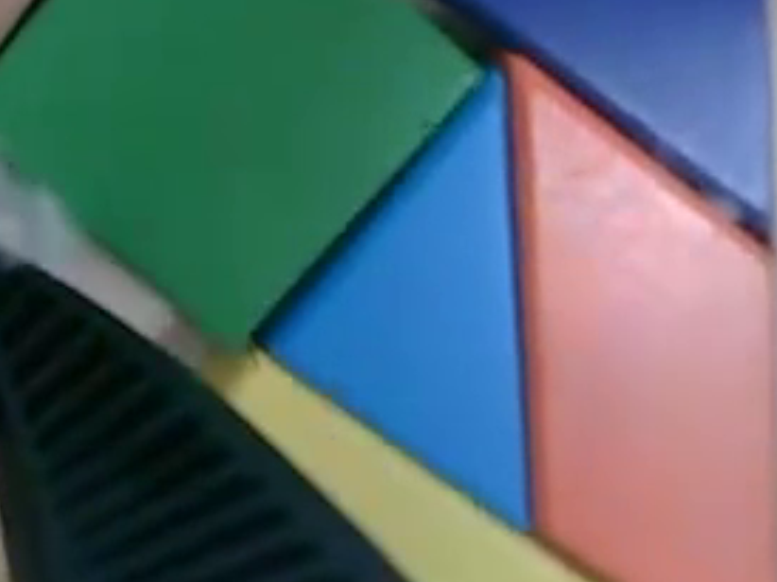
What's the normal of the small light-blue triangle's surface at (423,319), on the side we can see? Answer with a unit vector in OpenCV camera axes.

[0.29, 0.44, -0.85]

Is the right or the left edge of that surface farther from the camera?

Right

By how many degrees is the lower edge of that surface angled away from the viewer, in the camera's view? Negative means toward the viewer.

29

